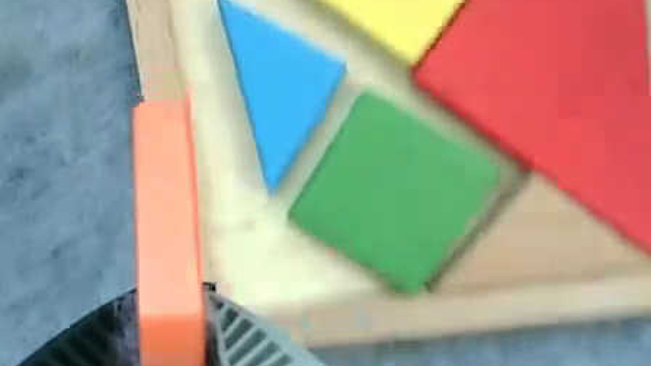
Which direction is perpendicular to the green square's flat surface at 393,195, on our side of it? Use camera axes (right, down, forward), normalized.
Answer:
[0.04, 0.09, -0.99]
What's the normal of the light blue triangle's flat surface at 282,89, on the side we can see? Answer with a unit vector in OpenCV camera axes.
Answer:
[0.03, 0.10, -0.99]
